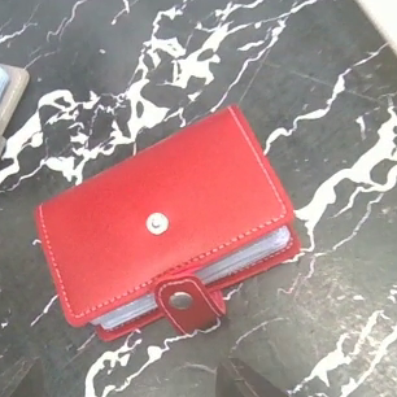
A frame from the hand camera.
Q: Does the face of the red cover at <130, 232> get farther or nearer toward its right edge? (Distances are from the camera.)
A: nearer
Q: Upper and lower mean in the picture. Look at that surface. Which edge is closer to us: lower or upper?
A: lower
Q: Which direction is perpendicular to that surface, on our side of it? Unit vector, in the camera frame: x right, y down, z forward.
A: (-0.23, -0.40, -0.89)
